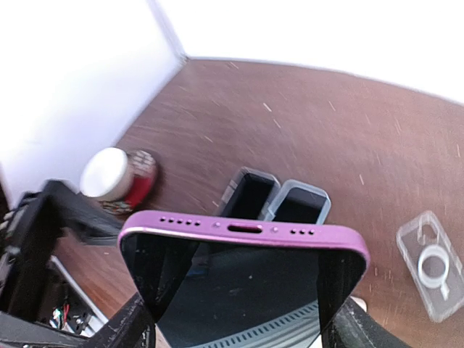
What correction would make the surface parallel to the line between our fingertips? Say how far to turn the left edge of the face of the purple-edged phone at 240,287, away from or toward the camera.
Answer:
turn it 3 deg toward the camera
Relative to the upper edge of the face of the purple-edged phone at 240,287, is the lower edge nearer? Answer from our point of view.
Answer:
nope
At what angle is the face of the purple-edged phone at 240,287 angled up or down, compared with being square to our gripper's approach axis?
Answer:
6 deg down
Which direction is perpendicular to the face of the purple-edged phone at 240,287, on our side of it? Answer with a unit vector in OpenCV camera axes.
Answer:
[-0.07, 0.51, -0.86]
